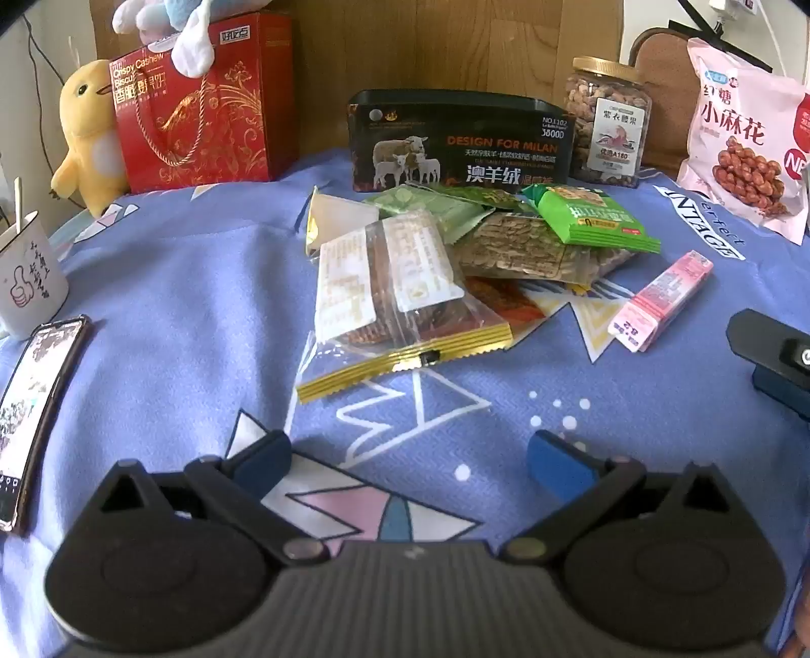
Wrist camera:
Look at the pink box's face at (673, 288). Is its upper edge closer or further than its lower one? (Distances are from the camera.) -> further
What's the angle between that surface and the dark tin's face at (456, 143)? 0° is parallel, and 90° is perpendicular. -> 88°
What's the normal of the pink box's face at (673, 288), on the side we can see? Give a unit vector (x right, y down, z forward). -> [-0.04, -0.72, -0.69]
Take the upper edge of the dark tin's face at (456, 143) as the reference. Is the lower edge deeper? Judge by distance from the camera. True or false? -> true
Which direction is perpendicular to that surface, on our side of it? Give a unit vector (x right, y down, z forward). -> [0.01, 0.66, -0.75]
